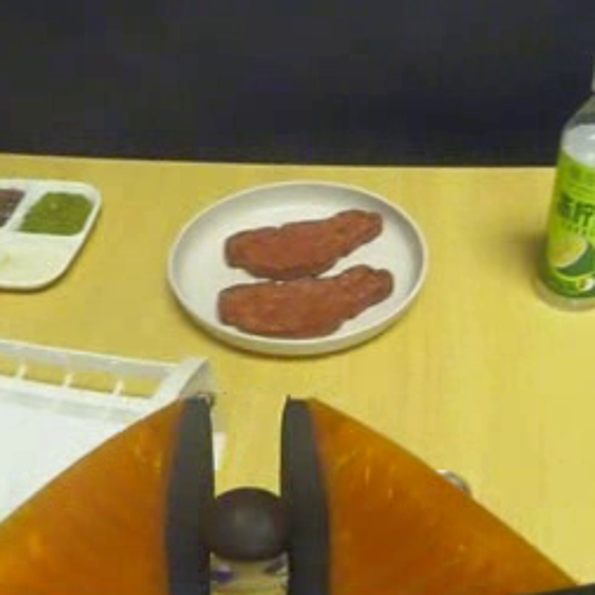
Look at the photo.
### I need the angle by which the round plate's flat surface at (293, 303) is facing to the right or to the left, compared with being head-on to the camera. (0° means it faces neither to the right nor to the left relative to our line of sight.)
11 degrees left.

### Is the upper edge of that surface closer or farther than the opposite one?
Farther.

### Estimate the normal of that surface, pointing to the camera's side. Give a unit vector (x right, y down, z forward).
(-0.13, -0.71, -0.69)

